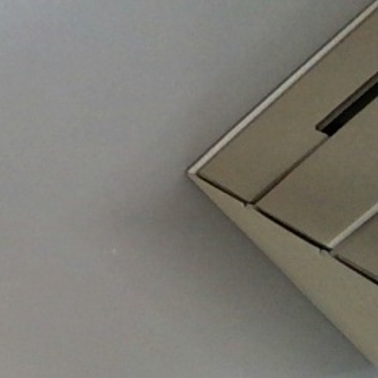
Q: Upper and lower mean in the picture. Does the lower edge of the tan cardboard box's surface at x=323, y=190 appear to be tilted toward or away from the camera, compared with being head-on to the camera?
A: Toward.
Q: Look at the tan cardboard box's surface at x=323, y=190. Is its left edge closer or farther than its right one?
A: Farther.
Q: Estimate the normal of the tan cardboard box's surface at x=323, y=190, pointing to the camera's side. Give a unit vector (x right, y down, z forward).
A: (-0.55, -0.63, -0.54)
